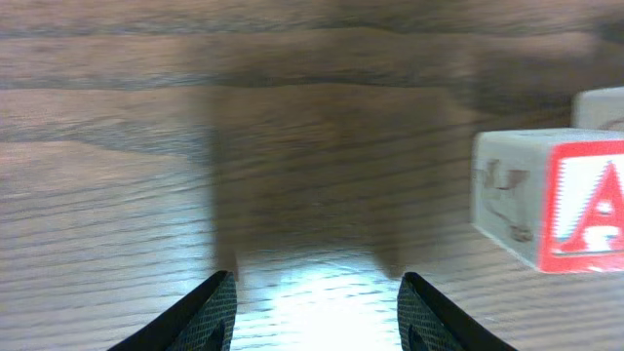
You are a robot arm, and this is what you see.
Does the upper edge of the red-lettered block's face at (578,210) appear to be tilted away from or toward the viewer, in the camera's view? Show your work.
Normal (right, down, forward): [0.00, 0.17, -0.98]
Result: toward the viewer
